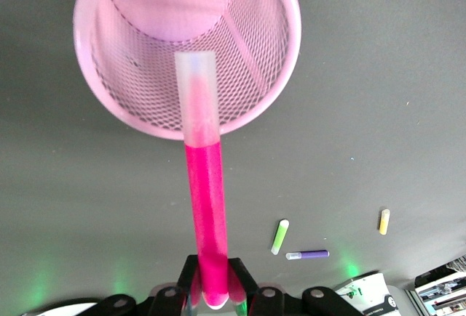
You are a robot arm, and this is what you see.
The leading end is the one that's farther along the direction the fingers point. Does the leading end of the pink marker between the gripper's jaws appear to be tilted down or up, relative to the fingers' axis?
down

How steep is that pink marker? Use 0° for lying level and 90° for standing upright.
29 degrees

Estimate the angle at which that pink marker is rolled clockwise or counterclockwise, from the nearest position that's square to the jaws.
1 degree counterclockwise

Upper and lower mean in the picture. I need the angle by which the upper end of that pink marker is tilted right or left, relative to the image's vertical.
5 degrees left

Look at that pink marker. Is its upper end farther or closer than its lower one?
closer

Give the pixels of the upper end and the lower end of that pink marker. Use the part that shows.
[194, 51] and [217, 308]

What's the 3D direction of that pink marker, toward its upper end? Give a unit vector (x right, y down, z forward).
x=-0.04, y=-0.94, z=-0.35

